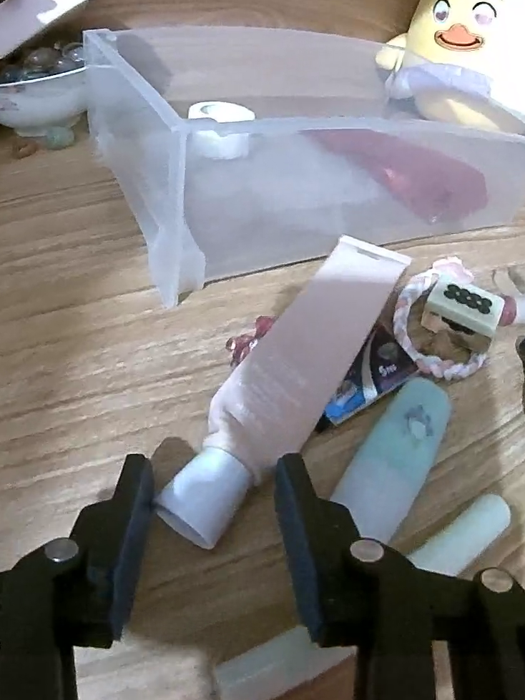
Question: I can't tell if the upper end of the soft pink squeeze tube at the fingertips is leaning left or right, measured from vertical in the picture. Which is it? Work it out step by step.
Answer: Ends: upper <378, 237>; lower <179, 533>
Result: Right.

